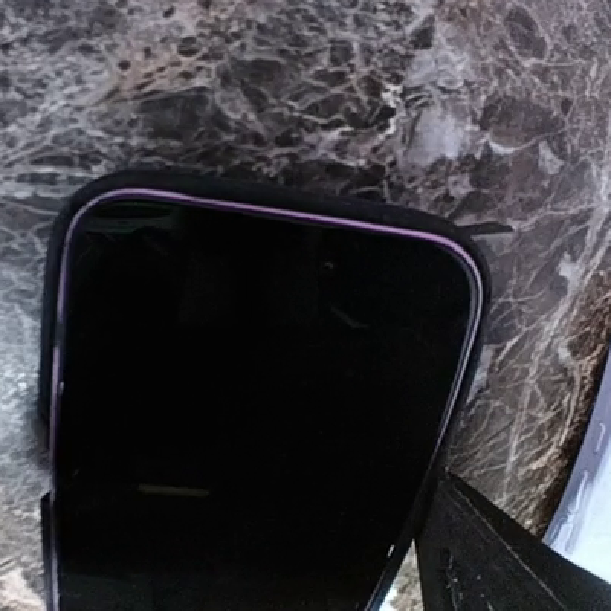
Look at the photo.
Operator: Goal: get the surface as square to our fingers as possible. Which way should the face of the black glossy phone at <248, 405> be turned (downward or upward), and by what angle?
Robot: Turn it 14 degrees downward.
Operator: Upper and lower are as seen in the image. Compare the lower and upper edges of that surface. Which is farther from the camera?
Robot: The lower edge.
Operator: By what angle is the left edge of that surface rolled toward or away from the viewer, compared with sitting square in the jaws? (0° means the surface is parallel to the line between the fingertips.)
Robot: 5 degrees away from the viewer.
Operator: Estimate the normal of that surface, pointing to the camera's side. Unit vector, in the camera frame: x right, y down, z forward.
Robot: (0.10, 0.31, -0.95)
